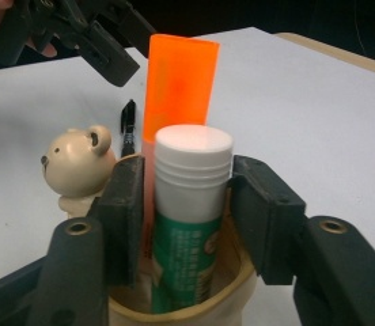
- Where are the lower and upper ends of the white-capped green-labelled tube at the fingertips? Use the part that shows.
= (177,316) and (197,125)
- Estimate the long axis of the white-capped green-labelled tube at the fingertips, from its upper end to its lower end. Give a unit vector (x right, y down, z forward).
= [-0.09, 0.93, 0.37]
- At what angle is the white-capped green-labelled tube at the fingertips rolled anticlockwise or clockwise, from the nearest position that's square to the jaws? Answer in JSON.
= {"direction": "clockwise", "degrees": 3}
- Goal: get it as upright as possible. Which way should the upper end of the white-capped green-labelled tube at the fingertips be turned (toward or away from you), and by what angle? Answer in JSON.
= {"turn": "toward", "degrees": 17}
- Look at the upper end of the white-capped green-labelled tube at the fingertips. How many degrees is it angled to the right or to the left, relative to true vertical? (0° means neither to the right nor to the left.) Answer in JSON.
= {"direction": "right", "degrees": 4}
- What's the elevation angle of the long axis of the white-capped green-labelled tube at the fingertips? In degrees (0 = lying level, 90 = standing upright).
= 72 degrees
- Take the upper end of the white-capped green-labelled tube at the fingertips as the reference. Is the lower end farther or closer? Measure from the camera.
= Farther
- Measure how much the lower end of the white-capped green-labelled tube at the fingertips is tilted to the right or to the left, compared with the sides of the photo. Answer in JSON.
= {"direction": "left", "degrees": 6}
